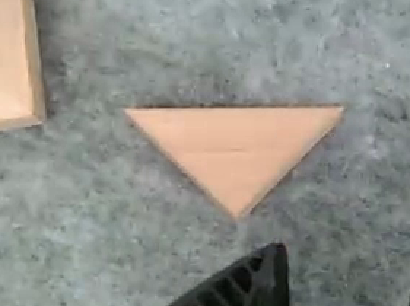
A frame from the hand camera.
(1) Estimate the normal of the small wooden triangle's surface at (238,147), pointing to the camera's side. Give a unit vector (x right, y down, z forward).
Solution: (-0.06, -0.20, -0.98)
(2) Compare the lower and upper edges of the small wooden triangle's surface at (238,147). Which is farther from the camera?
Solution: upper
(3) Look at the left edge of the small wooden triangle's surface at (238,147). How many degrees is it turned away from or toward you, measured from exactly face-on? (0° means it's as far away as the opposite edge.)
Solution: 1 deg away
